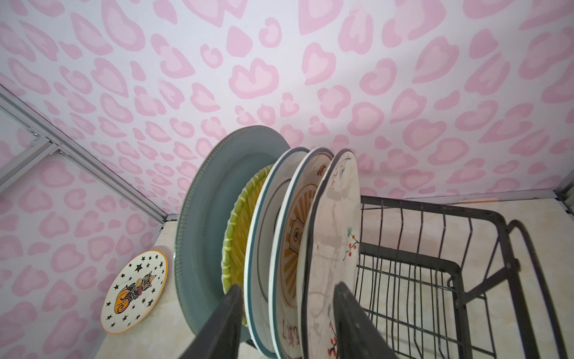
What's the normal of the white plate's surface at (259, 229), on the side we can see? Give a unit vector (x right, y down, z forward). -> (0.83, -0.03, -0.55)
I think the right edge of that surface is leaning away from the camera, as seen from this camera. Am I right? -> Yep.
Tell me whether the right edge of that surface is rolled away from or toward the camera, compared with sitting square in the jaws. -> Away from the camera.
